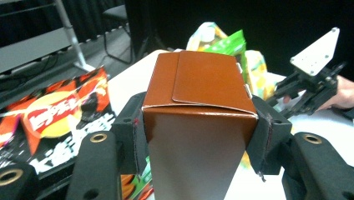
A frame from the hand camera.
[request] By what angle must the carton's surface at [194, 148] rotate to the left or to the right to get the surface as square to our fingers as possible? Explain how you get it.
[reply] Normal (right, down, forward): [-0.05, 0.58, -0.81]
Fingers: [0.00, -0.32, 0.95]
Result: Turn it right by 3 degrees
